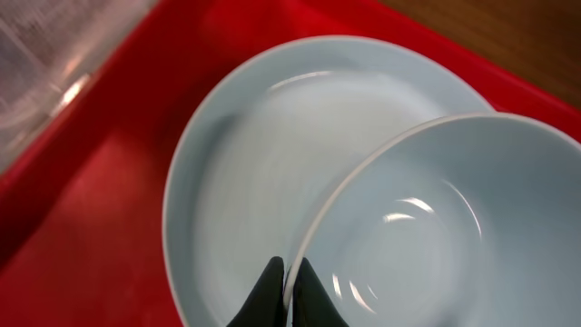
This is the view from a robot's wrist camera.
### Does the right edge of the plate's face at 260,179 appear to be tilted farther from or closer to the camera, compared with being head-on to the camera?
farther

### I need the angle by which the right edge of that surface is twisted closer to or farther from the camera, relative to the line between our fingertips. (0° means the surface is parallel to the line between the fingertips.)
13 deg farther

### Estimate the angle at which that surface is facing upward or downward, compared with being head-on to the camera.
13 deg up

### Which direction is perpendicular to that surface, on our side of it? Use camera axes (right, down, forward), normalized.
(0.23, -0.28, -0.93)

